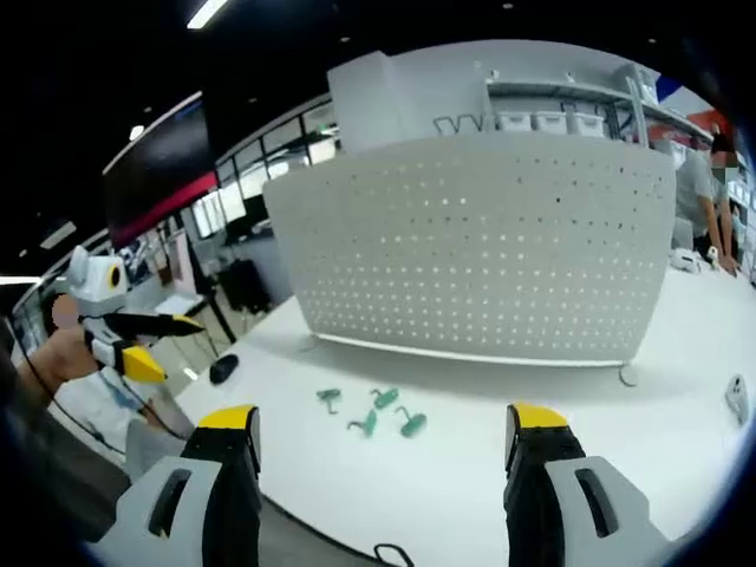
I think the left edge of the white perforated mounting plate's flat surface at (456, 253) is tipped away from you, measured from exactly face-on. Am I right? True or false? True
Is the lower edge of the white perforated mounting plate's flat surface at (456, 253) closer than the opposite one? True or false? False
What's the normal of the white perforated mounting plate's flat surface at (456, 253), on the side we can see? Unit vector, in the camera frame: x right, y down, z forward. (-0.41, 0.47, -0.78)
